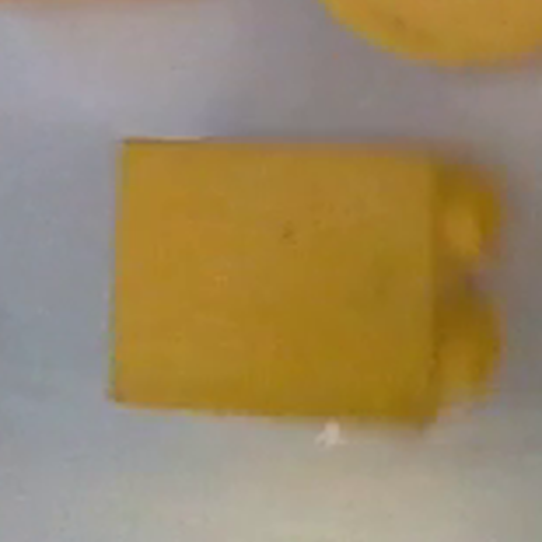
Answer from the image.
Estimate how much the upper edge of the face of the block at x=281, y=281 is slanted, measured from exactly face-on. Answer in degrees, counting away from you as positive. -6
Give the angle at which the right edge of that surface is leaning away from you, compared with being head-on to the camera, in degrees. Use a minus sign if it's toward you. -16
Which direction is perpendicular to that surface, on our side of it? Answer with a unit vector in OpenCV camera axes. [-0.27, 0.10, -0.96]
